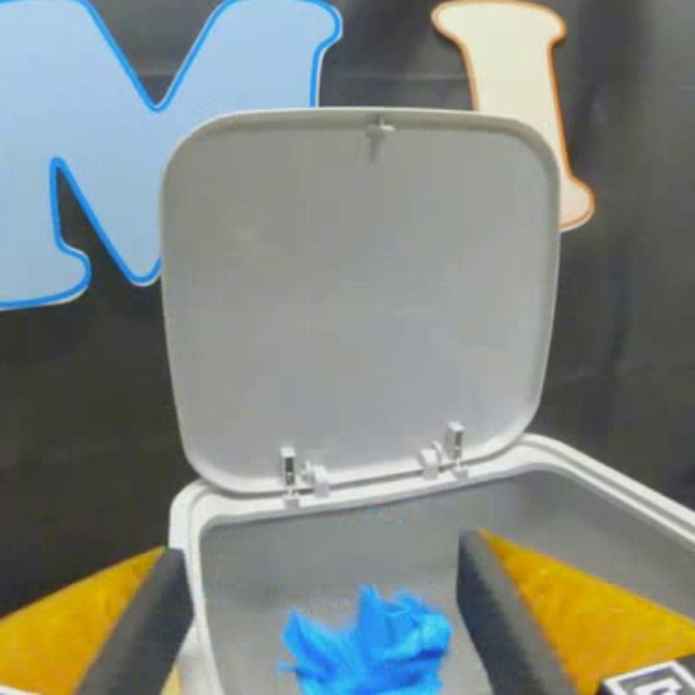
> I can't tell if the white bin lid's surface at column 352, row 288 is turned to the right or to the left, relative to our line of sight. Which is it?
Right
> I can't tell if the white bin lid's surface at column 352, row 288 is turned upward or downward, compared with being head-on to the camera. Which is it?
Down
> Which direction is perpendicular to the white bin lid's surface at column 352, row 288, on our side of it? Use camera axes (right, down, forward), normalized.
[0.26, 0.34, -0.90]
